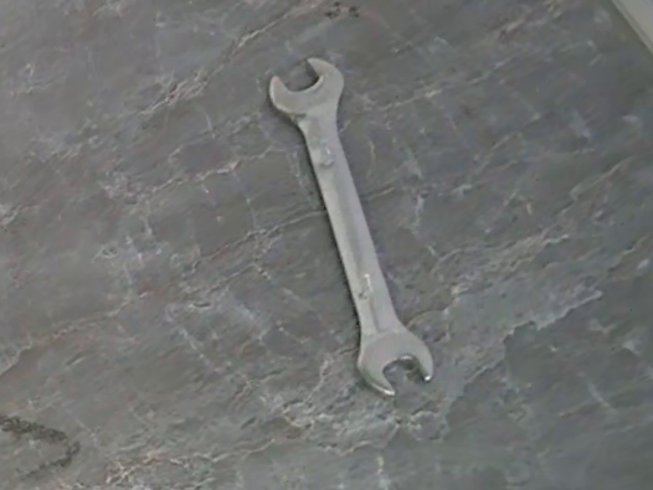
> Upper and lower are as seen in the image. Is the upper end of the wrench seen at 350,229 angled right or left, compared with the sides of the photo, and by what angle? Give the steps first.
Ends: upper 300,64; lower 401,394
Result: 17° left.
